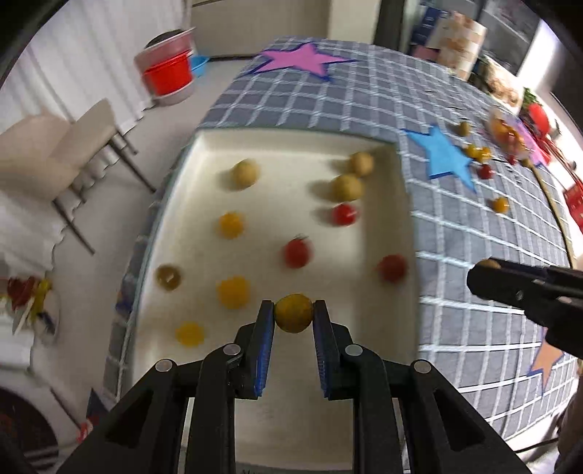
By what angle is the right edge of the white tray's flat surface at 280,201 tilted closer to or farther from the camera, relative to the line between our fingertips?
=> 1° closer to the camera
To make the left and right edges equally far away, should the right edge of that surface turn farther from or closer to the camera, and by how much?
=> turn it 4° farther from the camera
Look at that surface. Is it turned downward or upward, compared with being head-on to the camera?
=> upward
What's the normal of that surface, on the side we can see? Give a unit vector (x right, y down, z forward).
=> (-0.01, -0.41, -0.91)
